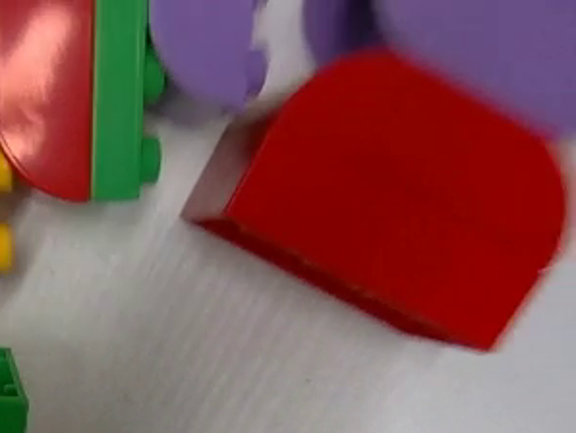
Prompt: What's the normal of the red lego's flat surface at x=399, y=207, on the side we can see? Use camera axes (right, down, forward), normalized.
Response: (0.38, 0.01, -0.93)

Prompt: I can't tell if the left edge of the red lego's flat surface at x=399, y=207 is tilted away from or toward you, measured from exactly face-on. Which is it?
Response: Toward me.

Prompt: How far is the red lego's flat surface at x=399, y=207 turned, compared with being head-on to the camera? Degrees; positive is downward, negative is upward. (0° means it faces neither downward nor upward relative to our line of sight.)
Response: 1

